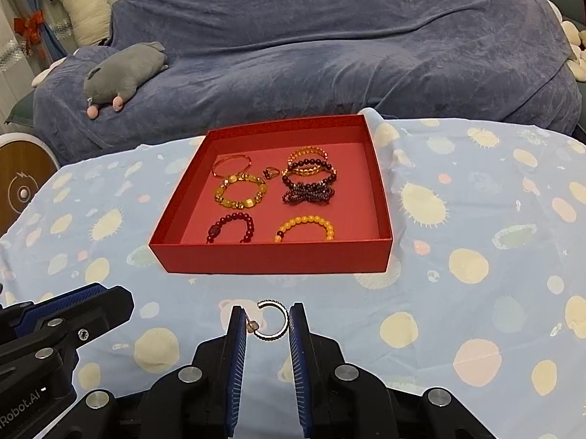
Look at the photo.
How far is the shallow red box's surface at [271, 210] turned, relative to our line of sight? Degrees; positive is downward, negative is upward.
-46

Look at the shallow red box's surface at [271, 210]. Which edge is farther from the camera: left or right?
left

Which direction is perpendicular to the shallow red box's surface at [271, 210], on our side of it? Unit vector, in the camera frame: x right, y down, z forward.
[-0.14, -0.69, -0.71]

